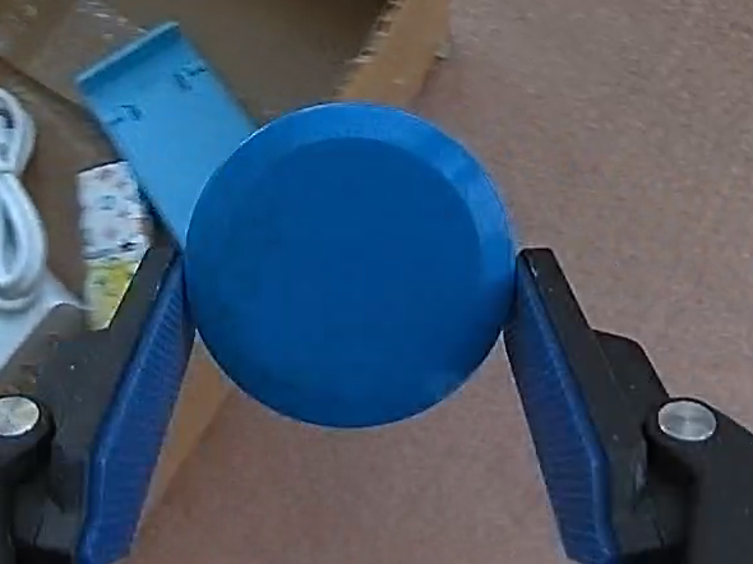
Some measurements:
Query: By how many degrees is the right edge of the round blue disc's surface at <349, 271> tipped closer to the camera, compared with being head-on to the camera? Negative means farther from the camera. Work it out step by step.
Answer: Normal (right, down, forward): (0.00, 0.20, -0.98)
Result: 2
